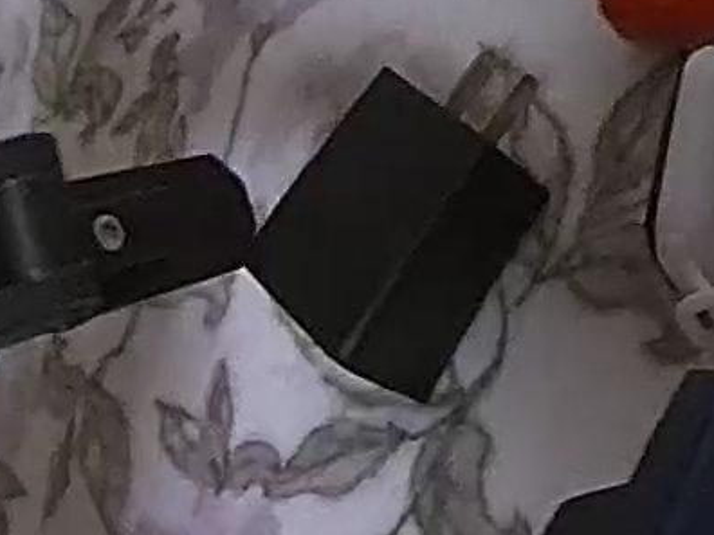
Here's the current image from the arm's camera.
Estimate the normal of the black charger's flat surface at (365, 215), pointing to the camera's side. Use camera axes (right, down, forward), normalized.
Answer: [-0.59, -0.35, -0.73]
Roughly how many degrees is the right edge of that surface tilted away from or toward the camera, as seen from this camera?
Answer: toward the camera by 39 deg
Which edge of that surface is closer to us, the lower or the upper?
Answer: the lower edge
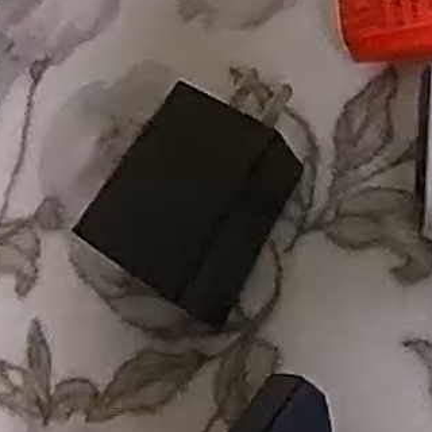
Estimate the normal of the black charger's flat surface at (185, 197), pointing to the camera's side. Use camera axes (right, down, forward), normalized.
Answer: [-0.39, -0.37, -0.84]
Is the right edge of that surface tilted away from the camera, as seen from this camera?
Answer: nope
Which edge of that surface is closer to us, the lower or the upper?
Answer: the lower edge
